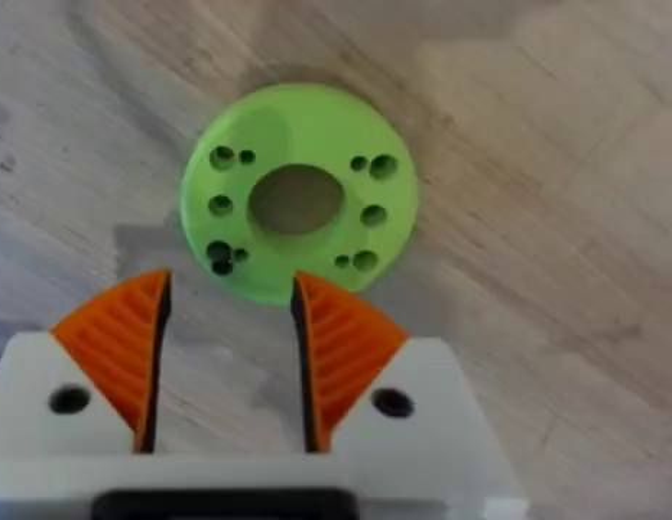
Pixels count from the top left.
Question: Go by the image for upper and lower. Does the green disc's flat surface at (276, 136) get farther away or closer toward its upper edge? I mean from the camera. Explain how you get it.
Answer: Normal (right, down, forward): [0.09, 0.45, -0.89]
Result: Closer.

